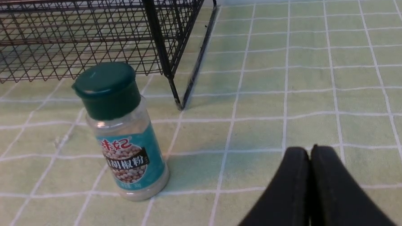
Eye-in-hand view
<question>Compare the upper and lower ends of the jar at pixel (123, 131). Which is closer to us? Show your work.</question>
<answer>Ends: upper (99, 64); lower (147, 198)
Axis, lower to upper (right, down, forward): x=-0.17, y=-0.78, z=-0.60
Result: upper</answer>
